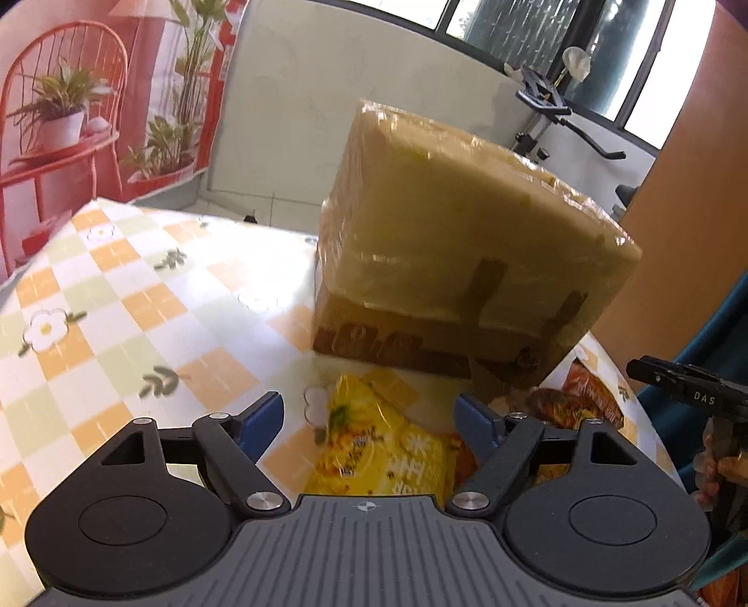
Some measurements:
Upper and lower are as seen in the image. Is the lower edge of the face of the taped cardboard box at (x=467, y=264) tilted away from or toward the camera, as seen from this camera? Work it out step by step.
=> Normal (right, down, forward): [0.07, 0.65, -0.76]
Result: Away.
